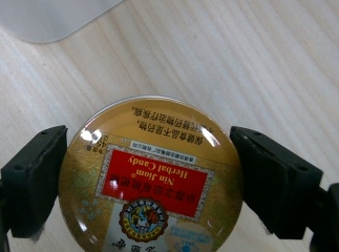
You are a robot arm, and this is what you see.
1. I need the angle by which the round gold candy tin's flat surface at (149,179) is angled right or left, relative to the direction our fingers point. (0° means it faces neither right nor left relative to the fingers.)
0°
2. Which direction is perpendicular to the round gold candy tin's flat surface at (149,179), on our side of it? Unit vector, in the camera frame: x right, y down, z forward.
[0.19, 0.05, -0.98]
